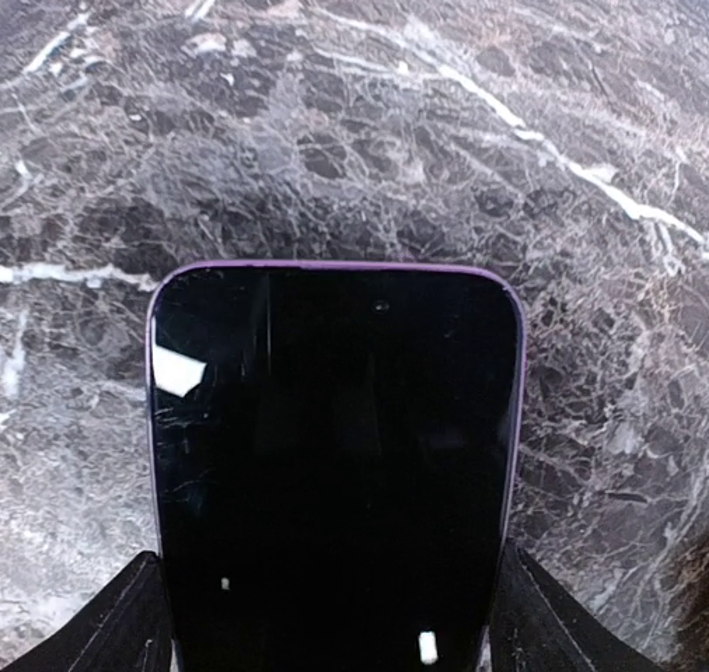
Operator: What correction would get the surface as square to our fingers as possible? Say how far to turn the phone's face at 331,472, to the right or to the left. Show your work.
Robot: Normal (right, down, forward): (0.06, 0.02, -1.00)
Fingers: (-0.04, -0.43, 0.90)
Result: turn it to the left by 1 degree
